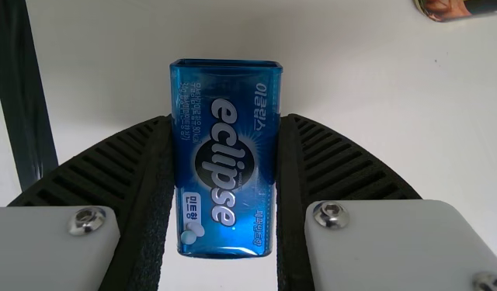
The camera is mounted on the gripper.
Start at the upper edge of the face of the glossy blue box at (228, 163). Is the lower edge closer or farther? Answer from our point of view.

farther

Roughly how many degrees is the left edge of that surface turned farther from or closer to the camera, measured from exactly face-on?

4° farther from the camera

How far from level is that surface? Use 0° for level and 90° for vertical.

7°

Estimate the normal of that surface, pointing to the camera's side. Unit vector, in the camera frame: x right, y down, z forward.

(0.00, 0.31, -0.95)

